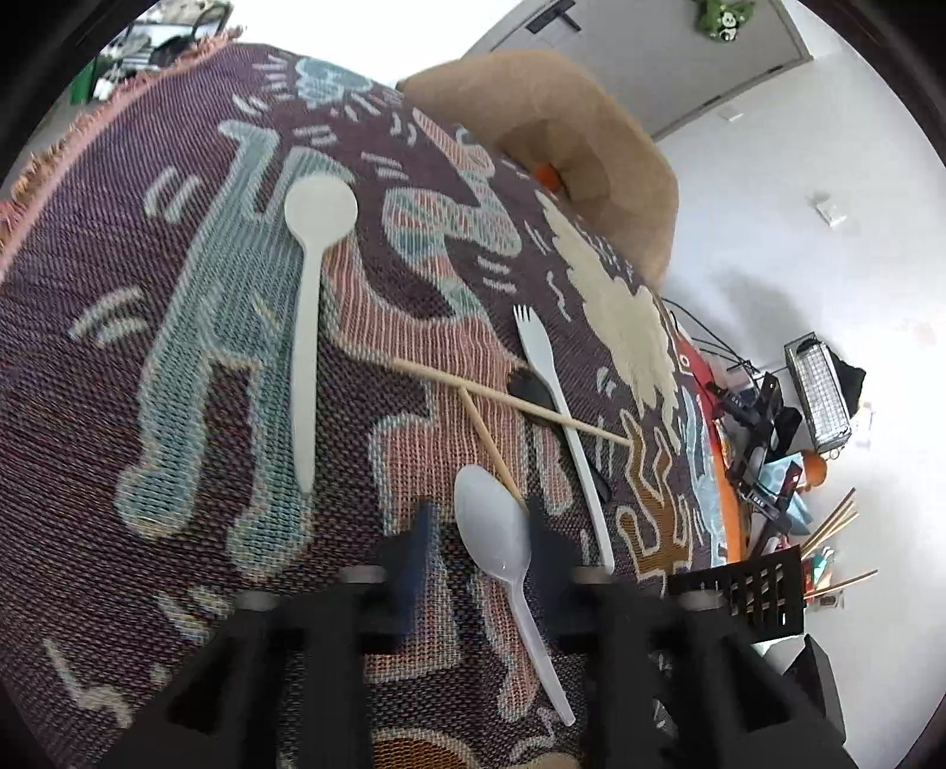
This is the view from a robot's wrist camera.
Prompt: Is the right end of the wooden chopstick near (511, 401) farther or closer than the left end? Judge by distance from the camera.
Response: Farther

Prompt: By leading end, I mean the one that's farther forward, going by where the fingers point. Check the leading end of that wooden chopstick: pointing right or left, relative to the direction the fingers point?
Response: Right

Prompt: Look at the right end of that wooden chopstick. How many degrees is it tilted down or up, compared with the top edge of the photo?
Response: 19° down

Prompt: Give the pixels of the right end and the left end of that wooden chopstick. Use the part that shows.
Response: (633, 445) and (387, 358)

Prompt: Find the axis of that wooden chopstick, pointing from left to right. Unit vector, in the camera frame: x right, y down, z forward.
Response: [0.79, 0.28, 0.55]

